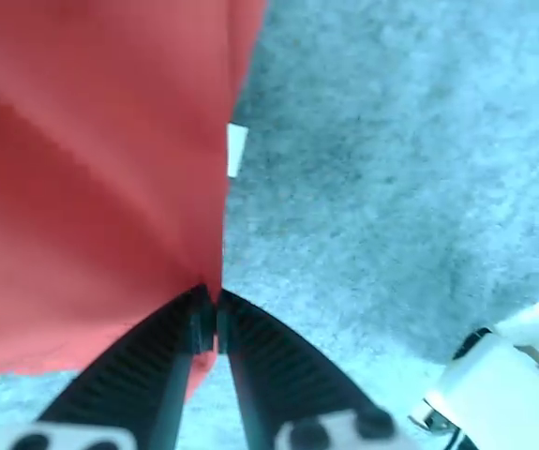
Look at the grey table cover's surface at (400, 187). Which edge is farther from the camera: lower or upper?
the lower edge
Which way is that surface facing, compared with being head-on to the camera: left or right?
right
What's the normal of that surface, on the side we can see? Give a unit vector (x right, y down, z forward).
[0.36, 0.51, -0.78]
